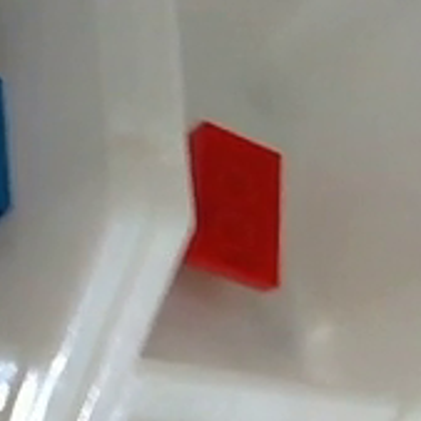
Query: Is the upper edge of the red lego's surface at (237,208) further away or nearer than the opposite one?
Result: further away
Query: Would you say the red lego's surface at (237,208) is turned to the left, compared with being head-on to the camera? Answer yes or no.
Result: no
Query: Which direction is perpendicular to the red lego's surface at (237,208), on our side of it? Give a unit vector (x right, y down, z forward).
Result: x=0.55, y=-0.38, z=-0.74
